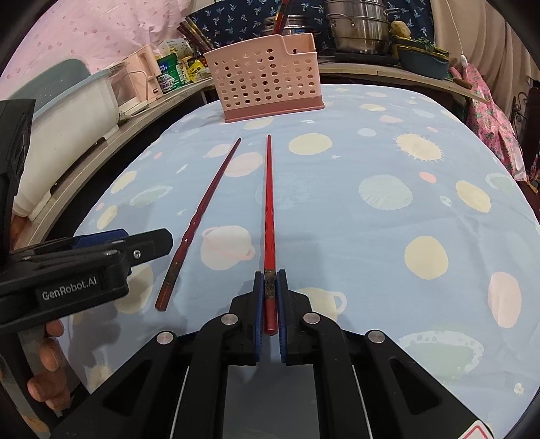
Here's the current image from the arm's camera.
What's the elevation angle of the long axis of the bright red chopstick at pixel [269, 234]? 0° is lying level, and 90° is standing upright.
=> 2°
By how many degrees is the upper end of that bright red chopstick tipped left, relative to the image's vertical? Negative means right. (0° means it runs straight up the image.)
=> 1
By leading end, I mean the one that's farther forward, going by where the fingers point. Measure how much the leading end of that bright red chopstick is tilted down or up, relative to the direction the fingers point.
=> 32° up
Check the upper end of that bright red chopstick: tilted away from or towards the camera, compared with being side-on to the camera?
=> away from the camera
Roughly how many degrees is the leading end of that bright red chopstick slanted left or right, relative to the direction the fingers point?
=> 1° left
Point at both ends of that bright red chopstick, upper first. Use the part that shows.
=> [268, 134] and [271, 334]
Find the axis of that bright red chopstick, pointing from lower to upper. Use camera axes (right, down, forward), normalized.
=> x=-0.01, y=-0.70, z=0.71
